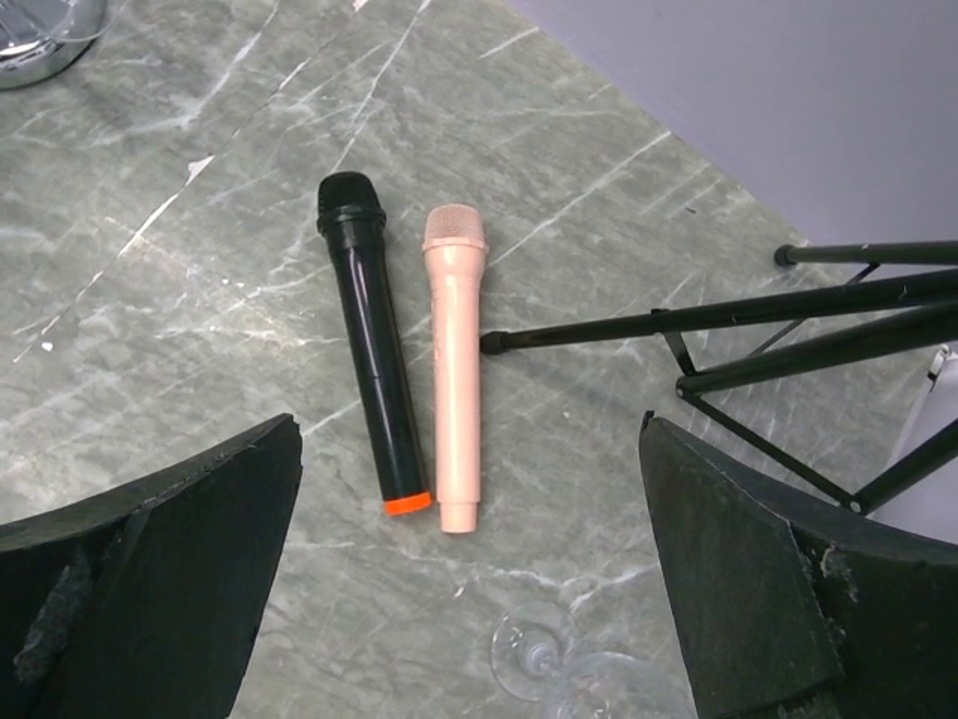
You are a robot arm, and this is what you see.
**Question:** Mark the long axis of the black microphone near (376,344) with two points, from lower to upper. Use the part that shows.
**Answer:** (408,512) and (343,172)

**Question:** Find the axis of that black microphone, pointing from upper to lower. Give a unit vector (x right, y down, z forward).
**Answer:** (0.20, 0.98, -0.06)

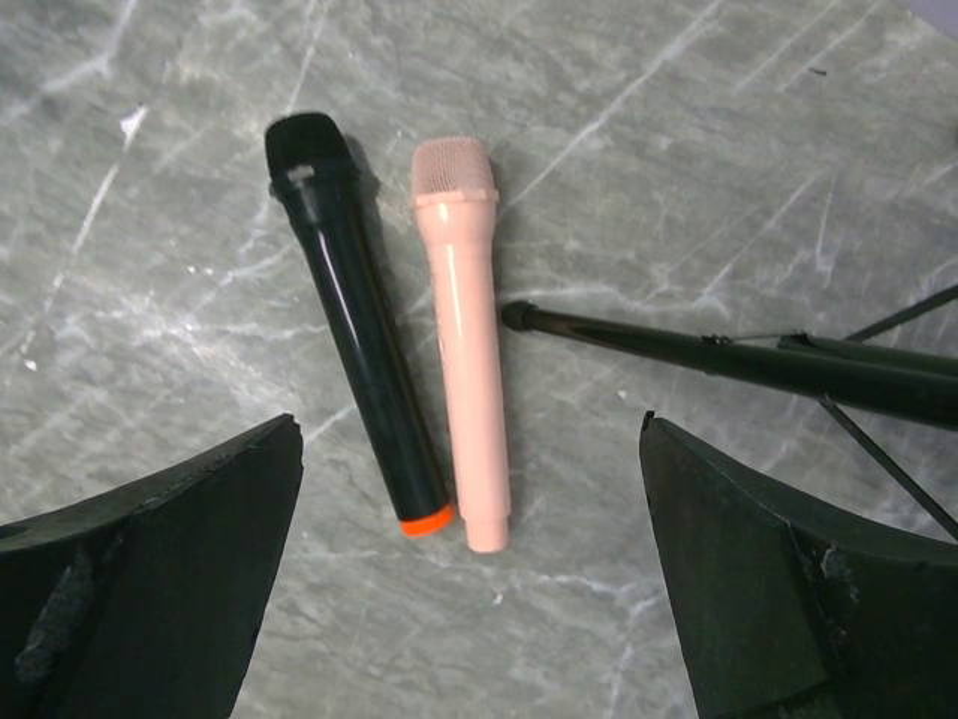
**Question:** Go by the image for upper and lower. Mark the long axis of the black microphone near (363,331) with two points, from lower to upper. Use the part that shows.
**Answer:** (429,533) and (292,115)

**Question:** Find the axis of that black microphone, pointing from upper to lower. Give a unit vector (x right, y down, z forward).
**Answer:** (0.28, 0.94, 0.18)

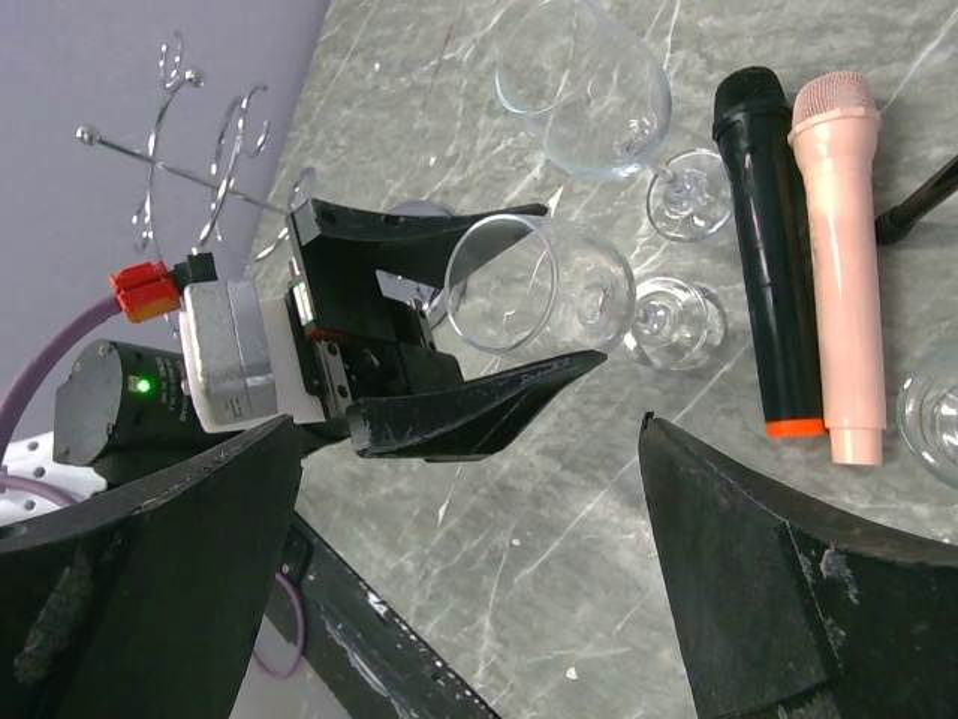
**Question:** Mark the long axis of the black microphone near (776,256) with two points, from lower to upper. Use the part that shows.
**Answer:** (799,436) and (750,67)

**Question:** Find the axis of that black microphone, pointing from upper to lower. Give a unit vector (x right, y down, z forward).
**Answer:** (0.05, 0.99, -0.14)

